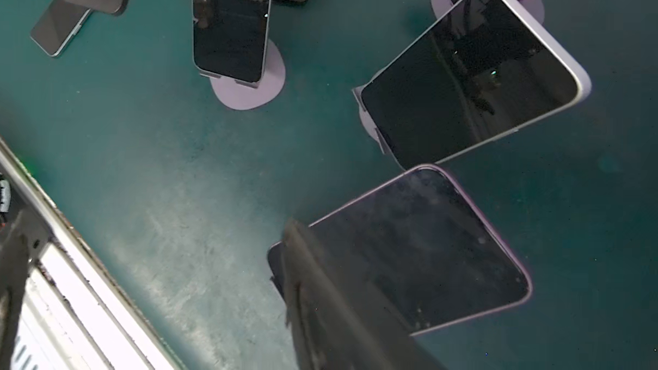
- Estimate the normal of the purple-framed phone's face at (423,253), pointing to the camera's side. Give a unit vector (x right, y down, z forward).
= (-0.39, 0.19, -0.90)
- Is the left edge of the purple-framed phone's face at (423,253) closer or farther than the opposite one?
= farther
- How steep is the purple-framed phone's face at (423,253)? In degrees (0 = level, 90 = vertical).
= 30 deg
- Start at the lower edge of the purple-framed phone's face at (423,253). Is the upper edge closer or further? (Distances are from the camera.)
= closer
